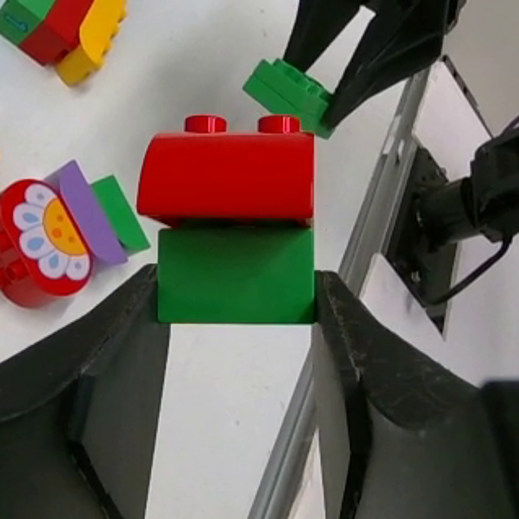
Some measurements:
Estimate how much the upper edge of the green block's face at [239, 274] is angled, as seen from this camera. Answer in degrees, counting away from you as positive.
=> 2
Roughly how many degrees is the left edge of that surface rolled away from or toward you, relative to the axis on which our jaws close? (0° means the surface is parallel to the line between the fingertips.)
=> away from me by 3 degrees
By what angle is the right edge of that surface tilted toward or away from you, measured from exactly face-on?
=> toward me by 5 degrees
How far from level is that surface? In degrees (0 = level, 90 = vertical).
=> 52 degrees
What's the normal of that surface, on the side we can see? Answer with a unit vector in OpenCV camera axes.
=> x=-0.06, y=-0.06, z=-1.00
